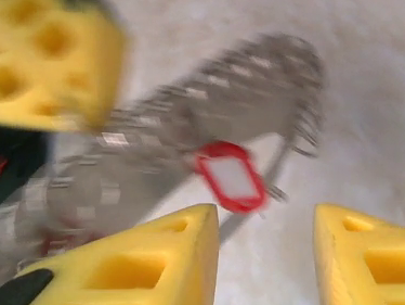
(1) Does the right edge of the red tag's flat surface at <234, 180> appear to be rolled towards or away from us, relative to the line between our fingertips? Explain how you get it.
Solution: Normal (right, down, forward): [0.06, 0.67, -0.74]
Line between the fingertips: [0.99, 0.01, -0.14]
Result: Away from us
